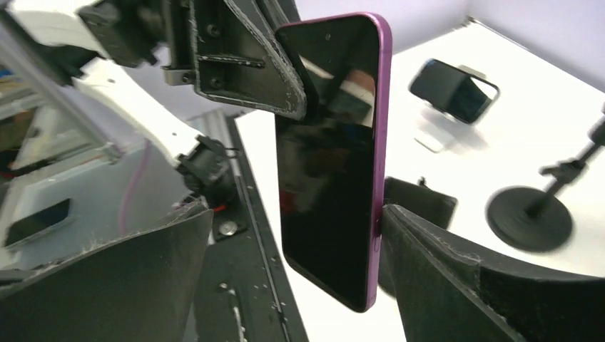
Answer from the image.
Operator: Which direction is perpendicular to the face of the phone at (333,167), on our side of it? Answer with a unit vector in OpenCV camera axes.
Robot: (-0.73, 0.27, -0.63)
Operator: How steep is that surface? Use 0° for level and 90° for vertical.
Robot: 62 degrees
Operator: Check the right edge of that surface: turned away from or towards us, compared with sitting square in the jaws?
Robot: towards
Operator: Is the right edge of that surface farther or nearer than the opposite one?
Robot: nearer
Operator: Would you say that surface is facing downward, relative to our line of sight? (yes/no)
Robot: yes
